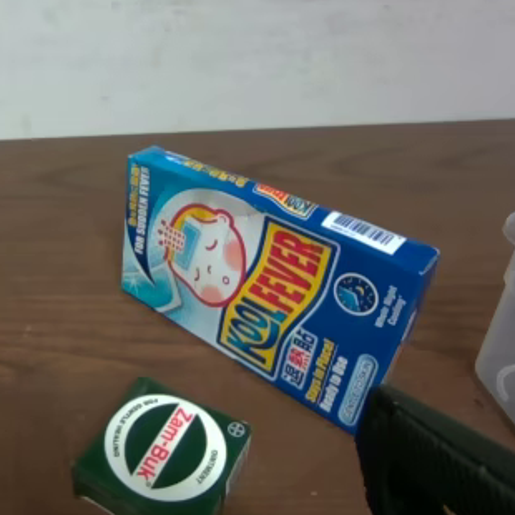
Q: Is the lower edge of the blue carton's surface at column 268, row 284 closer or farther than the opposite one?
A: Farther
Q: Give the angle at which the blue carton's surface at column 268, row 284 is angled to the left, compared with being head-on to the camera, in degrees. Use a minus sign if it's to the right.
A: 32
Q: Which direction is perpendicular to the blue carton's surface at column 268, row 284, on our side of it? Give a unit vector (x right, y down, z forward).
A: (-0.50, 0.34, -0.80)
